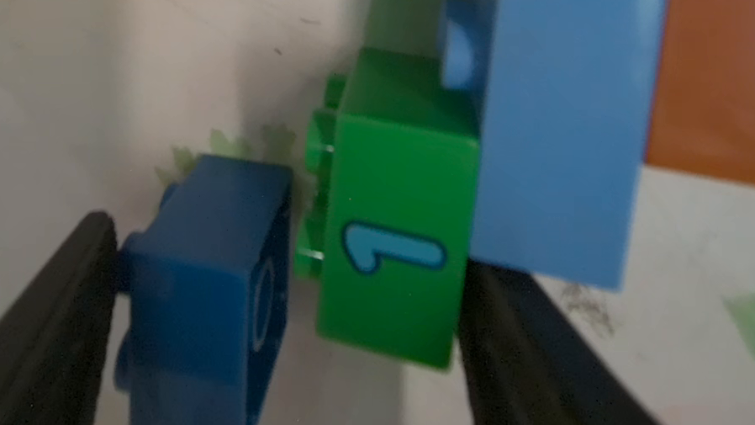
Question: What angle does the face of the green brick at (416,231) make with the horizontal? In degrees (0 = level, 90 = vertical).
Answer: 2 deg

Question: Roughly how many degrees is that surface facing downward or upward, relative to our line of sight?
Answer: 31 deg down

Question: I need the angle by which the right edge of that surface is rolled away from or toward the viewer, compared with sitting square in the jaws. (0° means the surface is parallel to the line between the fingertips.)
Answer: 15 deg toward

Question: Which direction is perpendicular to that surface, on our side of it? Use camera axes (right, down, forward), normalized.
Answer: [-0.12, 0.49, -0.86]

